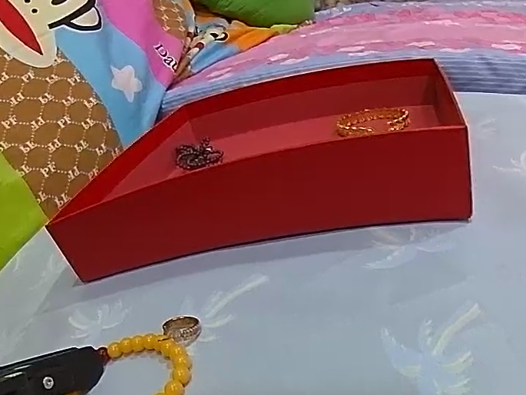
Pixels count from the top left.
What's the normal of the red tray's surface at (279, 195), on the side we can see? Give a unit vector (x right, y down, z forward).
x=-0.20, y=0.48, z=-0.85
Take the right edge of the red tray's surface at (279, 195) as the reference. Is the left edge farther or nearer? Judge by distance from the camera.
Farther
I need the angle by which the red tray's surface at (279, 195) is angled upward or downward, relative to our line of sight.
29° downward
